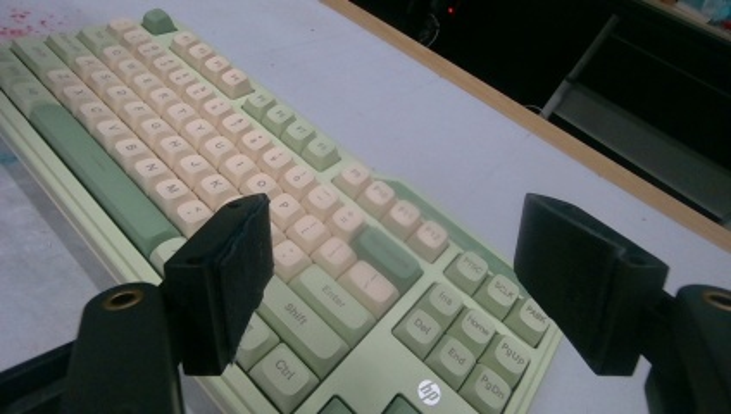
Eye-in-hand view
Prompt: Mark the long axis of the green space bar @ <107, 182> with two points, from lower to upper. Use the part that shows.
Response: <164, 246> and <39, 105>

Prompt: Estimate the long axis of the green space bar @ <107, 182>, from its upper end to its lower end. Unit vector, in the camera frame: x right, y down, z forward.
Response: x=0.73, y=0.61, z=-0.31

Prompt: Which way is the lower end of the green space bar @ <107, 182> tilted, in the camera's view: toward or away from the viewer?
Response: toward

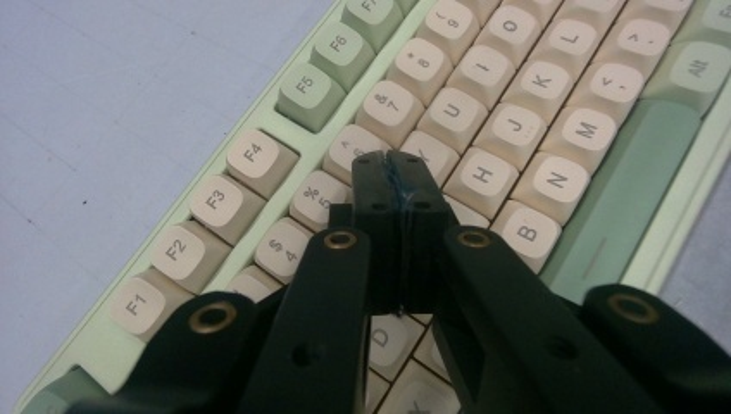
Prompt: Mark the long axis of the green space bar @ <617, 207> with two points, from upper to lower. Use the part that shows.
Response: <673, 102> and <567, 298>

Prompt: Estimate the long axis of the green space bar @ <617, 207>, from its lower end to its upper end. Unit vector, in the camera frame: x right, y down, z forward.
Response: x=0.56, y=-0.81, z=0.18

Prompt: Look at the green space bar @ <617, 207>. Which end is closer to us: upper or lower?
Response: lower

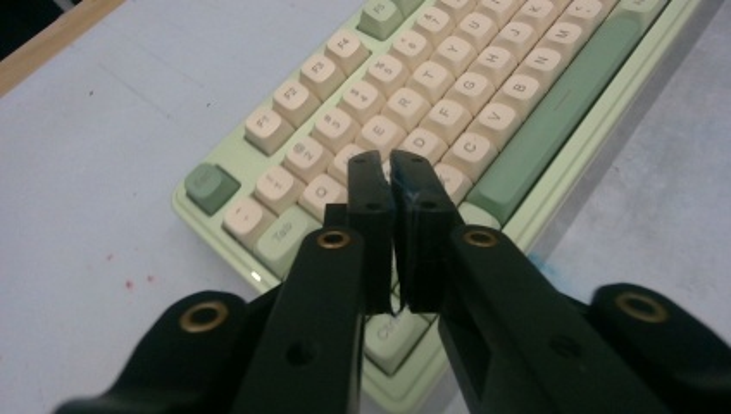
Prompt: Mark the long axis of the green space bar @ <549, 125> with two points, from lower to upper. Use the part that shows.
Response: <483, 211> and <633, 15>

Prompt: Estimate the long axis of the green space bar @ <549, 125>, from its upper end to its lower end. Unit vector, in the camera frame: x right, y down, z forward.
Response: x=-0.64, y=0.74, z=-0.22

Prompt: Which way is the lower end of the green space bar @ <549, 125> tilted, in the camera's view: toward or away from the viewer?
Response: toward

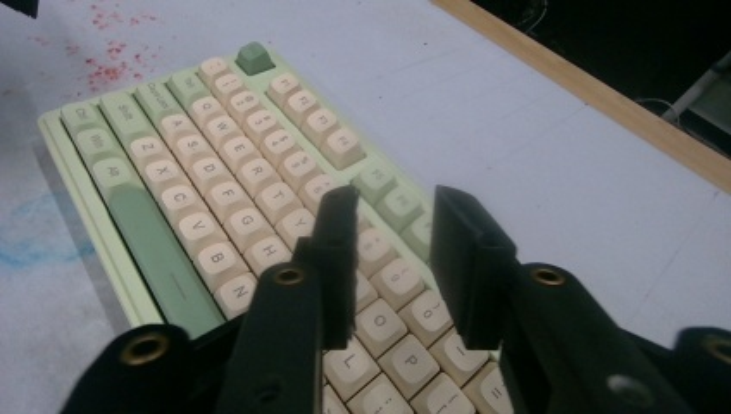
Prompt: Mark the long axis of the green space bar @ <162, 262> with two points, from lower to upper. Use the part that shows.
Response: <202, 334> and <121, 186>

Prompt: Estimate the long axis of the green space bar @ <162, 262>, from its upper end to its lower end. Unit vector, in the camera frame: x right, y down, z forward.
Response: x=0.62, y=0.67, z=-0.41

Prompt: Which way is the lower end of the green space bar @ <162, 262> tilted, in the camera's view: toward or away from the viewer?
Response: toward

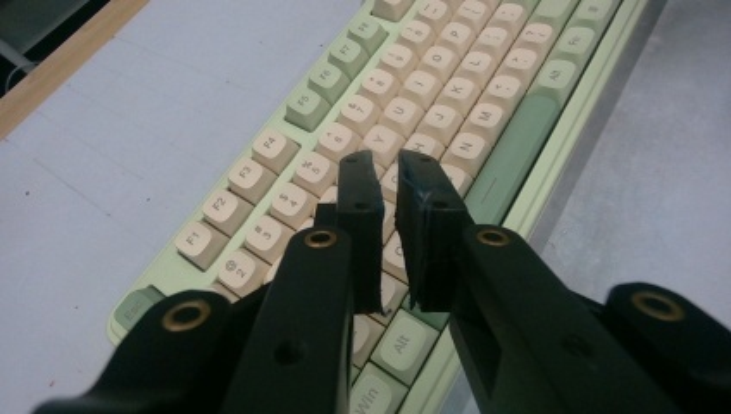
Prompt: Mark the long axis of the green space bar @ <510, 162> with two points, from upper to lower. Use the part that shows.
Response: <545, 96> and <478, 222>

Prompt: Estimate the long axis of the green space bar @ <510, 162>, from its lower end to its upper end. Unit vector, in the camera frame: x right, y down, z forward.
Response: x=0.52, y=-0.81, z=0.29

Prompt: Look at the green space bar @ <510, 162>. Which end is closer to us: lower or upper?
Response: lower

